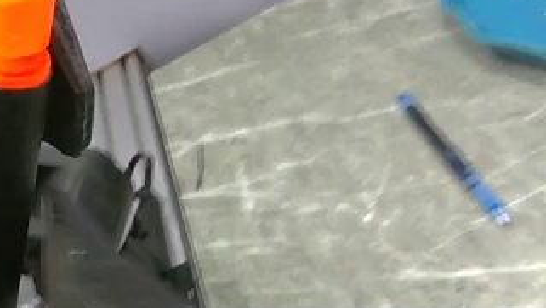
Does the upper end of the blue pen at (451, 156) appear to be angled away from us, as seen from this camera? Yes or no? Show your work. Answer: Ends: upper (399, 95); lower (507, 222)
Axis, lower to upper (right, down, forward): x=-0.30, y=-0.62, z=0.72
Result: yes
